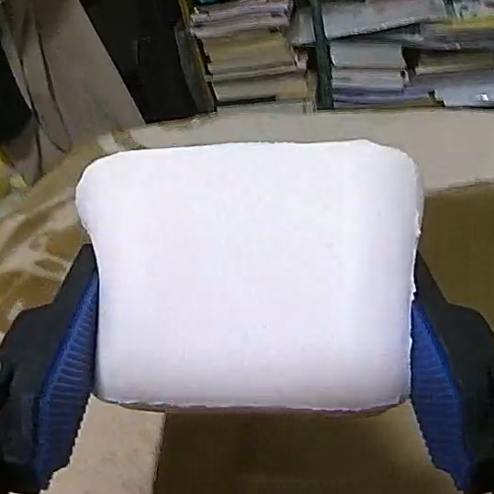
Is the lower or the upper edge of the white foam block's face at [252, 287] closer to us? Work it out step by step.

Normal (right, down, forward): [-0.13, -0.22, -0.97]
Result: Lower.

